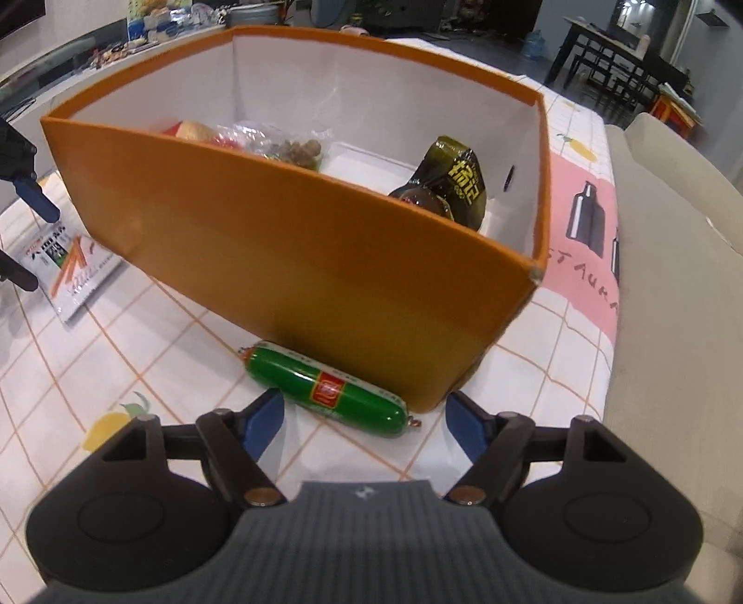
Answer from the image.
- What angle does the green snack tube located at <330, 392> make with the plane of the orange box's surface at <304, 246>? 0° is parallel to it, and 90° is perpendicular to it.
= 2°
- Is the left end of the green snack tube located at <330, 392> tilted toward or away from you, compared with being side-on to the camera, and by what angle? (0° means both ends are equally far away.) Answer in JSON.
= {"direction": "away", "degrees": 6}
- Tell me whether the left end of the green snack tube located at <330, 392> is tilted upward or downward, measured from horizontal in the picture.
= up
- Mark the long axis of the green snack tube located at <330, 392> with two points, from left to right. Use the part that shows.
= <244, 351> and <418, 429>
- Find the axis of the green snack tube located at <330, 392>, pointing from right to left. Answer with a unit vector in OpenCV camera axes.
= (-0.92, -0.38, 0.09)
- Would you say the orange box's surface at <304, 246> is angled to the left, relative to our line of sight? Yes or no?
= yes
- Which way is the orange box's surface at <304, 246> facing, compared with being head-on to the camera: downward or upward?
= down
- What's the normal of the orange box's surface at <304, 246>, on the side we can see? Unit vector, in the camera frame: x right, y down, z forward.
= (-0.40, 0.70, -0.59)
